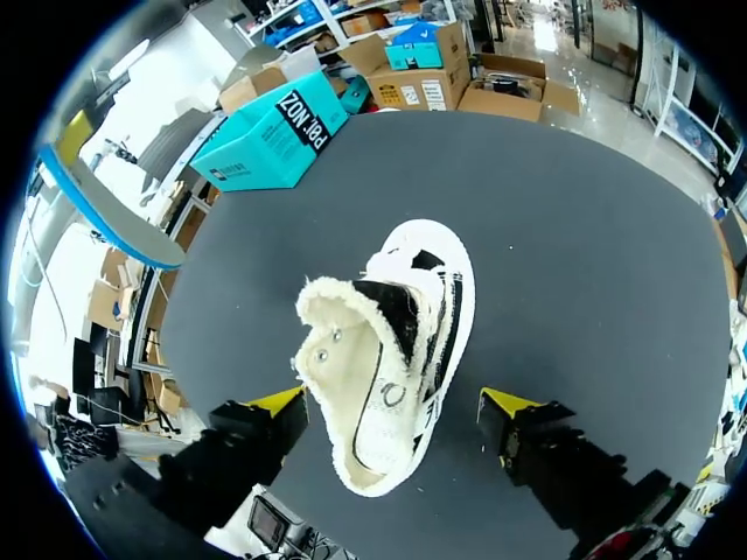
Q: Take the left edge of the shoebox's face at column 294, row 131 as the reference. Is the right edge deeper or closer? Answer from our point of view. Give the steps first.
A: Normal (right, down, forward): (0.85, 0.27, -0.46)
Result: Deeper
